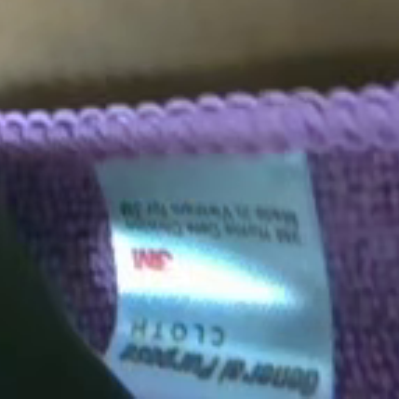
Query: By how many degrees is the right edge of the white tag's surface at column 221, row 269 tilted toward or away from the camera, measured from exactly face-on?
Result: toward by 4 degrees
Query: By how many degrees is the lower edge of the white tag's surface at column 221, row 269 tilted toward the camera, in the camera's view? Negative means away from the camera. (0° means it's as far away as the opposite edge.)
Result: -8
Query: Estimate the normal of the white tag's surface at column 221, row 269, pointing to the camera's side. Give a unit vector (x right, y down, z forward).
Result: (-0.09, 0.07, -0.99)
